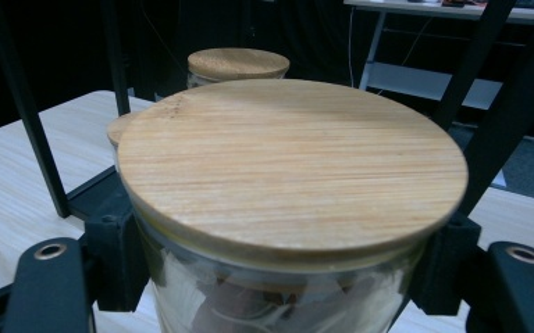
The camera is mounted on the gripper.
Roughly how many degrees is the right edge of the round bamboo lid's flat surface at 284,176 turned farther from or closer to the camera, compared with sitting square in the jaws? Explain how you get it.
Normal (right, down, forward): [0.07, -0.81, -0.58]
Line between the fingertips: [1.00, 0.01, 0.10]
Result: 0°
